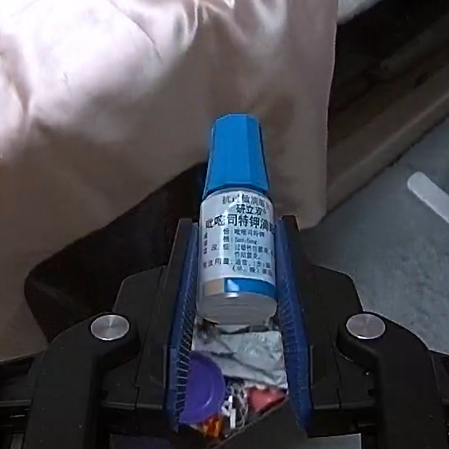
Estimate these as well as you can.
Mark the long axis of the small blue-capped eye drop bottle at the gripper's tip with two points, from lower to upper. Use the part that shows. 238,324 and 236,114
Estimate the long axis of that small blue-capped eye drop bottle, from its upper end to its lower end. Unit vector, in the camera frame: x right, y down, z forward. (-0.01, 0.83, -0.55)
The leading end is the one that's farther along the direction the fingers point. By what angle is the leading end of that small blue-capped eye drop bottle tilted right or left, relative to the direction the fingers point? 0°
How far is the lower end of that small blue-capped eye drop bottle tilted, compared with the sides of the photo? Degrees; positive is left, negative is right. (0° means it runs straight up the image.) 0
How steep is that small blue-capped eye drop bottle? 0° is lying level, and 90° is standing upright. 7°
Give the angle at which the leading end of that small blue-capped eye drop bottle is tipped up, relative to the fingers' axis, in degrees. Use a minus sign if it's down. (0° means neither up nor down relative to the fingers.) 29
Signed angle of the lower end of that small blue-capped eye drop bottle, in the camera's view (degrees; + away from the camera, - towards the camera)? -36
